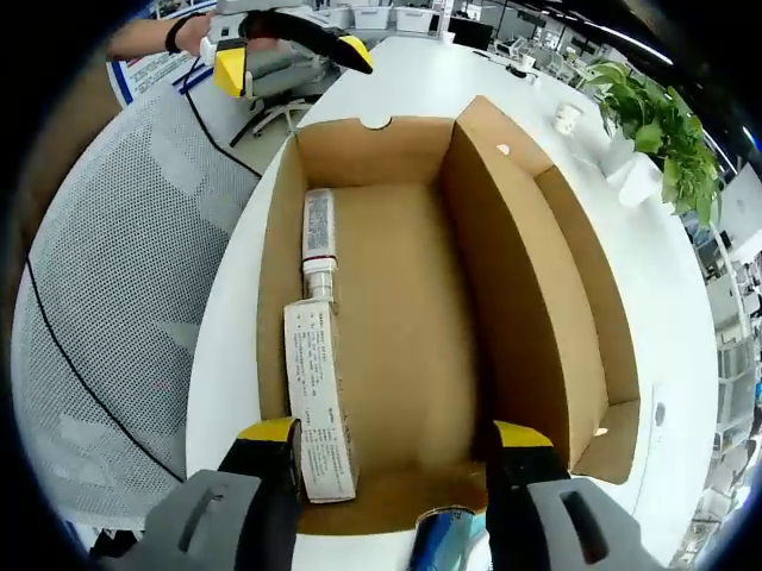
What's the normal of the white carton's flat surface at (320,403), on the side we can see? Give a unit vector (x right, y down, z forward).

[0.07, -0.41, -0.91]

